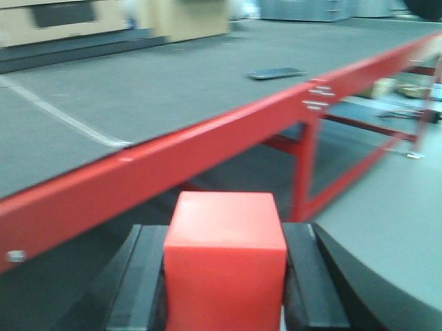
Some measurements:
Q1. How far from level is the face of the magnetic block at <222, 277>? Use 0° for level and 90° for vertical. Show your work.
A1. Normal (right, down, forward): [-0.02, 0.34, -0.94]
Up: [-0.03, -0.87, -0.50]
Result: 80°

